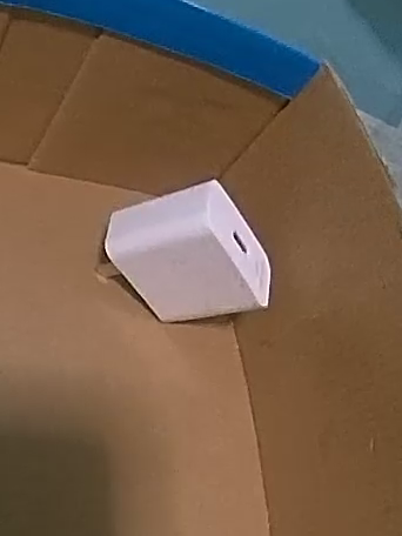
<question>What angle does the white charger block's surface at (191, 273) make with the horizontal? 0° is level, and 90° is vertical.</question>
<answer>88 deg.</answer>
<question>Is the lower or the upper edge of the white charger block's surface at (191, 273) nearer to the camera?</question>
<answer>Upper.</answer>
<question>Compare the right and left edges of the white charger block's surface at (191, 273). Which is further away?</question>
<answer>Left.</answer>
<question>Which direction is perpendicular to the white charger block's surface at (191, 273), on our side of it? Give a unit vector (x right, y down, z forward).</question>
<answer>[-0.12, 0.75, -0.66]</answer>
